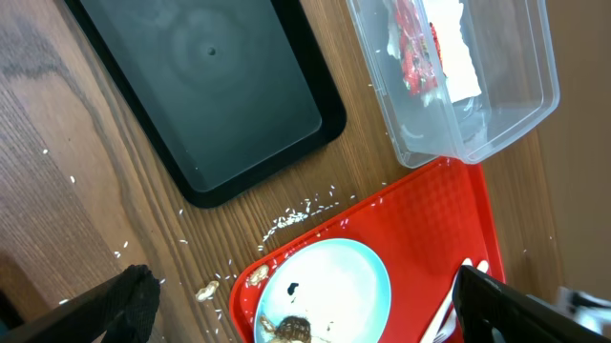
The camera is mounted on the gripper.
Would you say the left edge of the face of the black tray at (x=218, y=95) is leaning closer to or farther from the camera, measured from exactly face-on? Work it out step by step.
Normal (right, down, forward): (0.40, 0.09, -0.91)
Result: closer

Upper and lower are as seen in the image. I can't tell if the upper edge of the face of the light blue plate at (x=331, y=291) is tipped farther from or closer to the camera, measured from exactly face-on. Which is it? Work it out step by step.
Normal (right, down, forward): (0.39, 0.07, -0.92)
Result: closer

